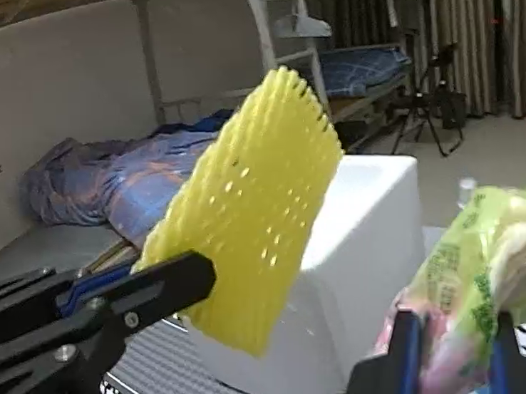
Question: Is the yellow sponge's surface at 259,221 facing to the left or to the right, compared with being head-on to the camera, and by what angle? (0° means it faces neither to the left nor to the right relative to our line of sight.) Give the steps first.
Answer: Normal (right, down, forward): (0.62, 0.05, -0.78)
Result: to the right by 38°

